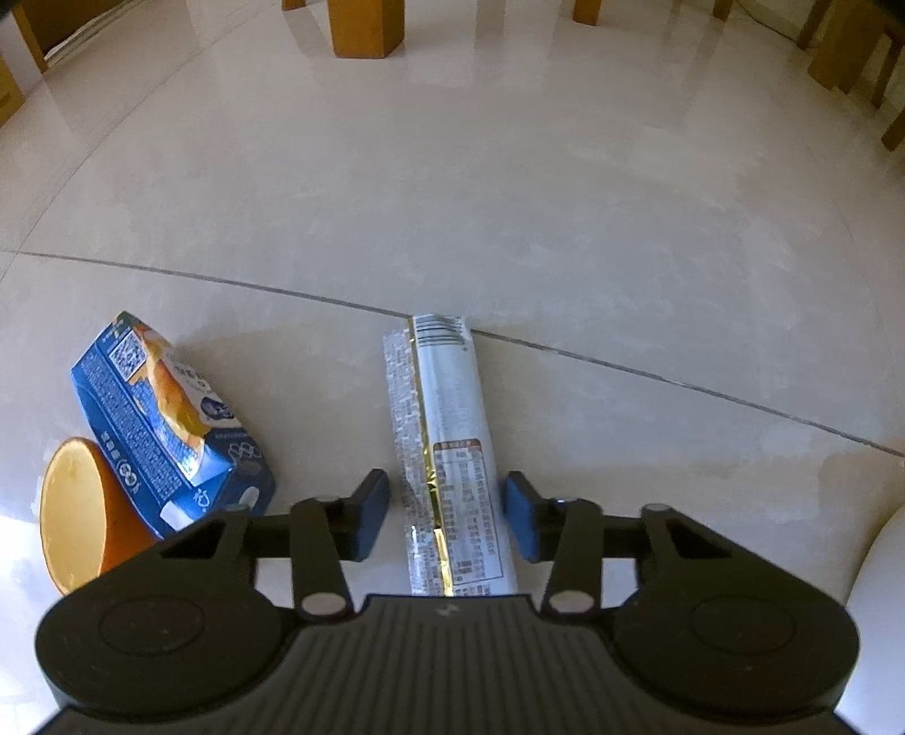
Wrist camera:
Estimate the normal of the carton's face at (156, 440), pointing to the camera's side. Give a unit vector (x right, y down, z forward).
[-0.04, -0.34, -0.94]

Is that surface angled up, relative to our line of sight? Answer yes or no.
Yes.

